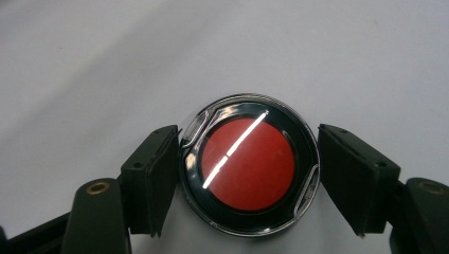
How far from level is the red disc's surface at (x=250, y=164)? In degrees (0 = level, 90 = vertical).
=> 1°
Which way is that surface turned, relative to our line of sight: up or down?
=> up
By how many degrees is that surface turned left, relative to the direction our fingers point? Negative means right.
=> -1
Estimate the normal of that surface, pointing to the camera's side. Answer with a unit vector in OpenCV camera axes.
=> x=0.01, y=-0.34, z=-0.94
